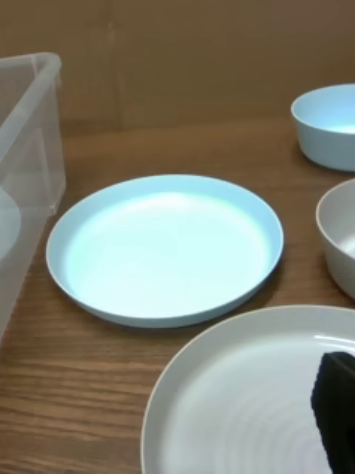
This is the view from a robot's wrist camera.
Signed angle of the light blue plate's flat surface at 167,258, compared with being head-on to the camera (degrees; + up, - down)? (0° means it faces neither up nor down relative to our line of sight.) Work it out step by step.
Normal (right, down, forward): [-0.07, -0.80, -0.60]
Result: 51
